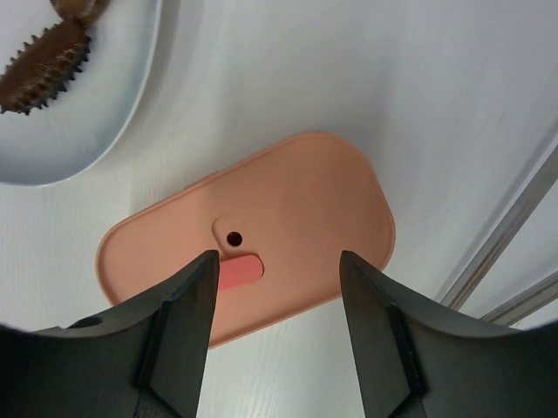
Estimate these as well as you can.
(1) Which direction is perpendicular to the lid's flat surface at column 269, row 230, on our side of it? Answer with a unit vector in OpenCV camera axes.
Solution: x=-0.06, y=0.21, z=-0.98
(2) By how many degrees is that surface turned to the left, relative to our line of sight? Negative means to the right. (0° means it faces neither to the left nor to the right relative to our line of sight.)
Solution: 5
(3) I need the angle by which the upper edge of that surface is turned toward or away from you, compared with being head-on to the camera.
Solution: Toward by 16 deg.
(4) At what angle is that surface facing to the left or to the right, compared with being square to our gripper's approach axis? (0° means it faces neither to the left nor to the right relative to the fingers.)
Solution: Left by 3 deg.
